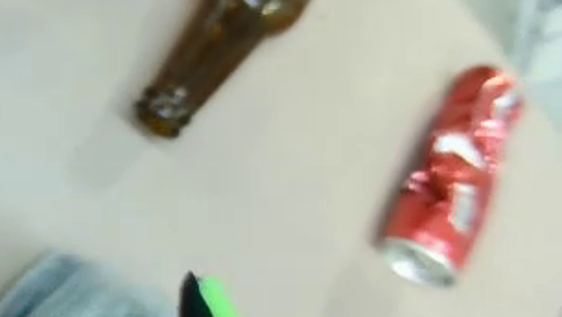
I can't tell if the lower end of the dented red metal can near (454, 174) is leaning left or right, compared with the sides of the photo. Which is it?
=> left
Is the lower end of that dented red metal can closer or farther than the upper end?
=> closer
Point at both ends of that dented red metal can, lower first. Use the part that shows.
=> (407, 278) and (494, 66)
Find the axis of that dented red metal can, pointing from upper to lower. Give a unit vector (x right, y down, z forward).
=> (-0.47, 0.82, -0.33)
